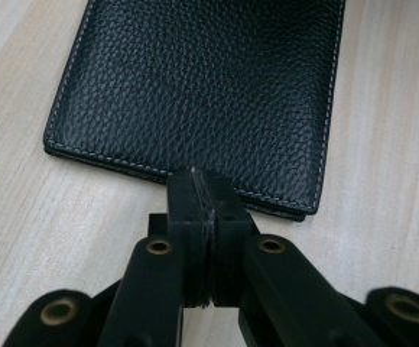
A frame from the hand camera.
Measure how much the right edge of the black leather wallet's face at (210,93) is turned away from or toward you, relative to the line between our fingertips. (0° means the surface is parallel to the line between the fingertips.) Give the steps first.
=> Normal (right, down, forward): [0.18, -0.27, -0.95]
Line between the fingertips: [0.99, 0.00, 0.12]
Result: 3 deg away
